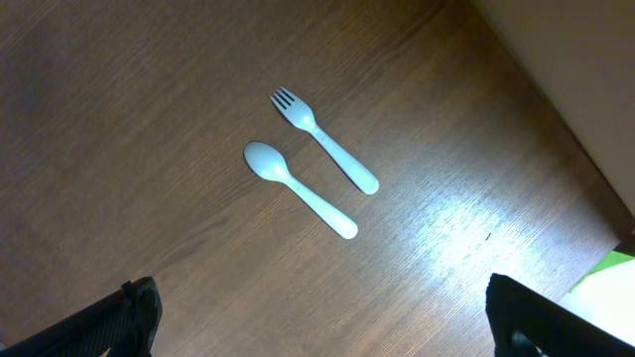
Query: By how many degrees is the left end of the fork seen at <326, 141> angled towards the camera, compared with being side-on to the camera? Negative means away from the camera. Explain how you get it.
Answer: Ends: left <275, 91>; right <376, 191>
Axis, right to left (right, down, forward): (-0.71, -0.68, -0.19)
Result: 8
